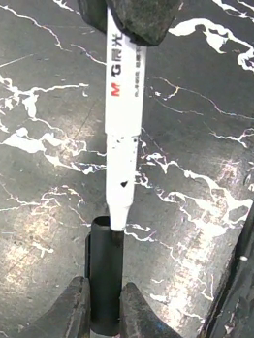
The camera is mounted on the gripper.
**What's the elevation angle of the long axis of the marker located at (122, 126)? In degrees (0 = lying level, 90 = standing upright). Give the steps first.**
Ends: lower (119, 231); upper (126, 9)
Axis, upper to lower (right, down, forward): x=-0.04, y=0.94, z=0.34
Up: x=0.10, y=-0.30, z=-0.95
Result: 37 deg.

